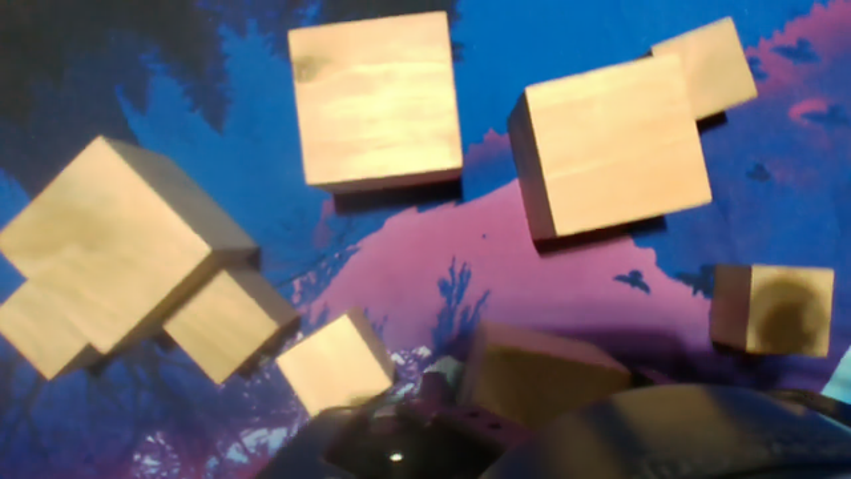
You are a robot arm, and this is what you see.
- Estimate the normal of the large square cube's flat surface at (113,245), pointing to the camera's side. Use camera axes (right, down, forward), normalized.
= [0.00, 0.02, -1.00]
